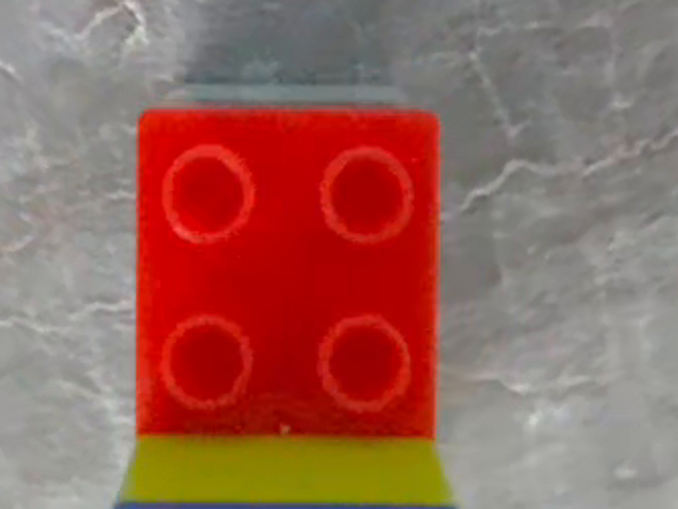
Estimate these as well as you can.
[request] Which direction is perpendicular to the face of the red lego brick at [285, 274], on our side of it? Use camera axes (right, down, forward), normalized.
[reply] [0.02, 0.02, -1.00]
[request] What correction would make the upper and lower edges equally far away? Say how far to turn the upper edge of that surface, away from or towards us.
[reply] turn it 2° away from us
